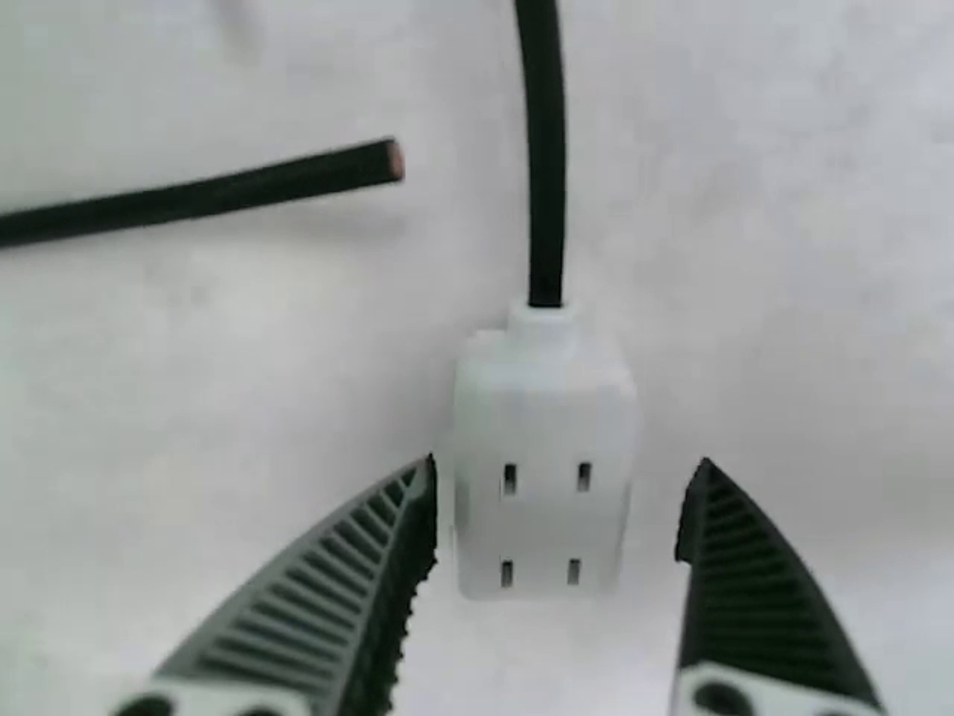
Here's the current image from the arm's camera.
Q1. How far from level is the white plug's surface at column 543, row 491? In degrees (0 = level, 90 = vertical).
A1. 12°.

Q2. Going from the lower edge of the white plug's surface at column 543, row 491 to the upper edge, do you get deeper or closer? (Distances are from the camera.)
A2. Closer.

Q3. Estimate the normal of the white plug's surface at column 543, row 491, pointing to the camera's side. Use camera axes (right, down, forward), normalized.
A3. [0.00, 0.40, -0.92]

